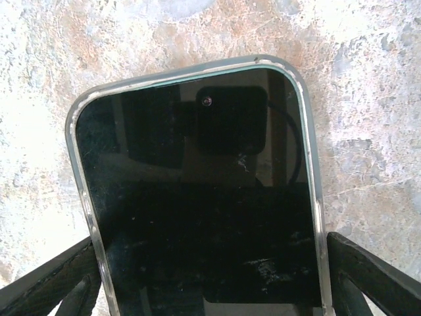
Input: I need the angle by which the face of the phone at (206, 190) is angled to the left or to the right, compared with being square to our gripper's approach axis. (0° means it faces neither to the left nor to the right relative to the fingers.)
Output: 0°
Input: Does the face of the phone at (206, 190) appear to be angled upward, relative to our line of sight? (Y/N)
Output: N
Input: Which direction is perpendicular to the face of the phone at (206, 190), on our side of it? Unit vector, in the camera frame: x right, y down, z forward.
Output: (0.00, 0.15, -0.99)
